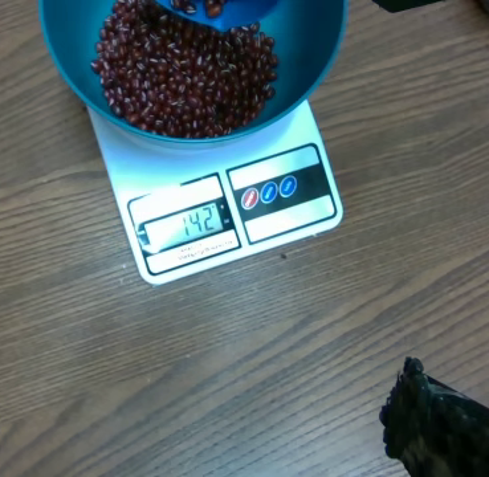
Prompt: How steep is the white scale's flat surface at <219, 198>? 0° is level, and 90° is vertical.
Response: 6 degrees

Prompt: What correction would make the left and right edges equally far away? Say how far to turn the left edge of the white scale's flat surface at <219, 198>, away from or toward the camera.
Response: turn it 6 degrees away from the camera

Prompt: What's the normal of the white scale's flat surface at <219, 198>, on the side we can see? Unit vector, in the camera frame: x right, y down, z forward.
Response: (0.16, 0.00, -0.99)

